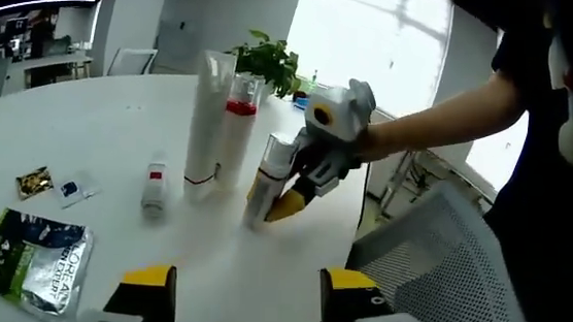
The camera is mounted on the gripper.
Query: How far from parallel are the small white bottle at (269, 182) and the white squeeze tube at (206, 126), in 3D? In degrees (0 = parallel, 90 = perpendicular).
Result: 4°.
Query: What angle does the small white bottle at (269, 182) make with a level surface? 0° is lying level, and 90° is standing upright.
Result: 89°.
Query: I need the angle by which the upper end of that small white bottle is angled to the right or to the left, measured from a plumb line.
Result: 1° to the right.
